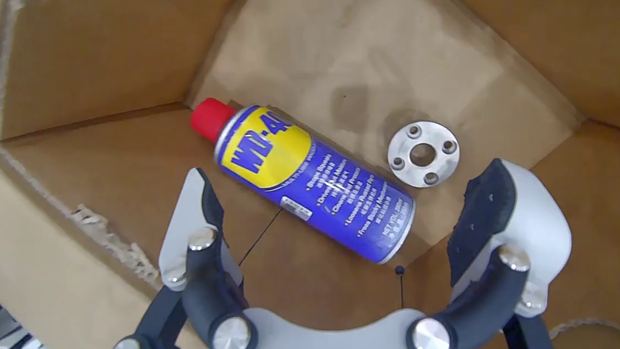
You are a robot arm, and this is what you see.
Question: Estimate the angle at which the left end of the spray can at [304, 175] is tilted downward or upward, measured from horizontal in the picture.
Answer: upward by 32°

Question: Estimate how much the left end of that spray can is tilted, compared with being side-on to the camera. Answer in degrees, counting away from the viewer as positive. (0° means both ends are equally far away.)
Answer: 7

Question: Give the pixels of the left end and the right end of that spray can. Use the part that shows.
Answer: [195, 108] and [405, 238]

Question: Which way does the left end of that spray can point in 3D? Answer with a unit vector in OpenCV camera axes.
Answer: [-0.85, -0.53, 0.08]

